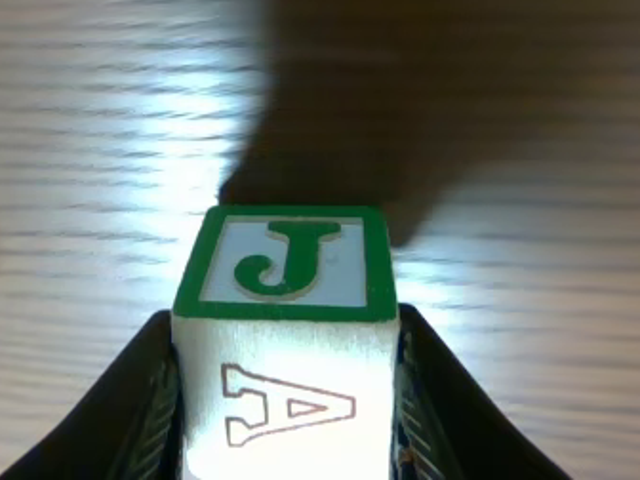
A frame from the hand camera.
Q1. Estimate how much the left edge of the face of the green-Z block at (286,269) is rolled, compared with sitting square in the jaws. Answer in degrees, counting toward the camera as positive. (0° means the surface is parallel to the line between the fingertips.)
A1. -1

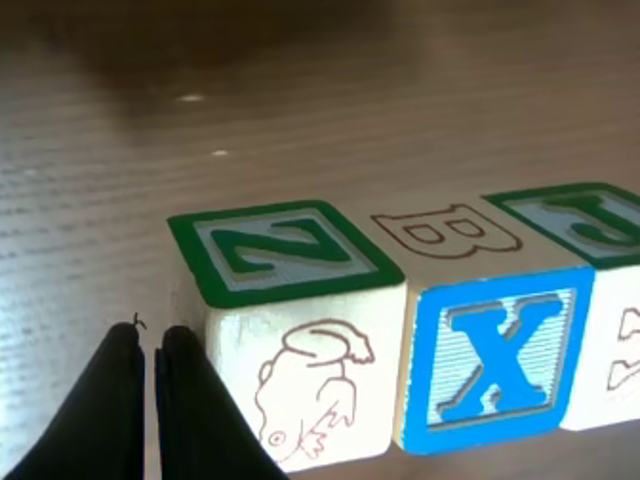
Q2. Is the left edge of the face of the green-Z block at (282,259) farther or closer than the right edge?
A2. Closer.

